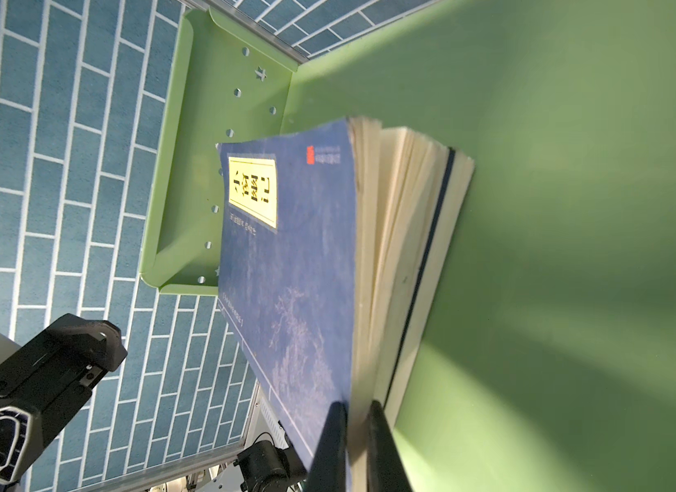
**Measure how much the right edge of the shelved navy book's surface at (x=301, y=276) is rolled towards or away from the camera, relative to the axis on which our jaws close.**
Towards the camera by 54°

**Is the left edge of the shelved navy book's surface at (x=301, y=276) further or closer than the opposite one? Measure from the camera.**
Further

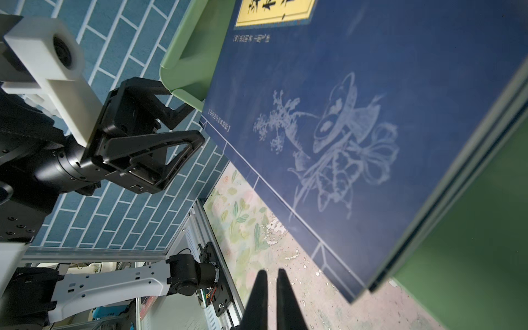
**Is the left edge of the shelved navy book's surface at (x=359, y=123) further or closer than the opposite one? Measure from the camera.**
Further

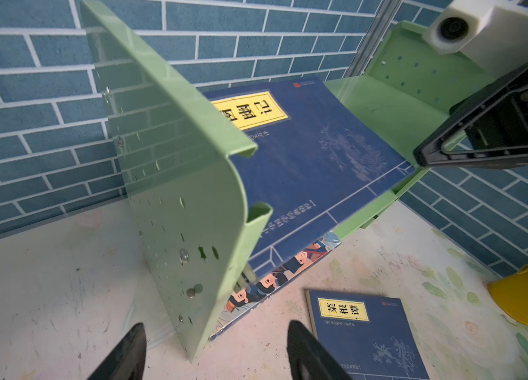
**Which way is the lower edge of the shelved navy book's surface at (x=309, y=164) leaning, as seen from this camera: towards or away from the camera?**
Towards the camera

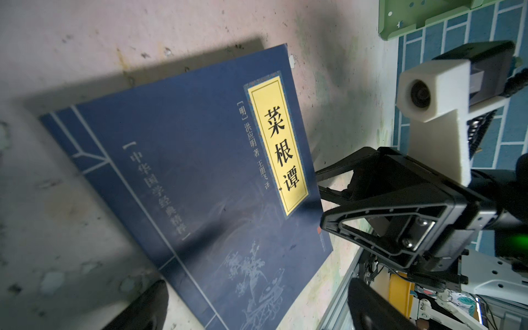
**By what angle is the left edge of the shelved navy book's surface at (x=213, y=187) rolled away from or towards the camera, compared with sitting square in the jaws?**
Towards the camera by 38°

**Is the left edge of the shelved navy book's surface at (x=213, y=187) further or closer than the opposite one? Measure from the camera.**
Closer

